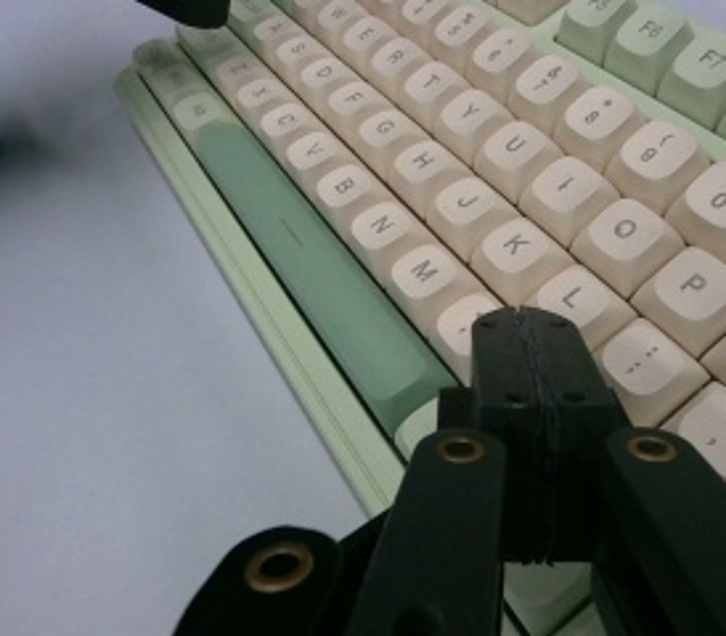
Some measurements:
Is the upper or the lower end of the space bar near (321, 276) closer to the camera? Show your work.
Ends: lower (422, 410); upper (208, 127)
Axis, upper to lower (right, down, forward): x=0.48, y=0.63, z=-0.61
Result: Lower.
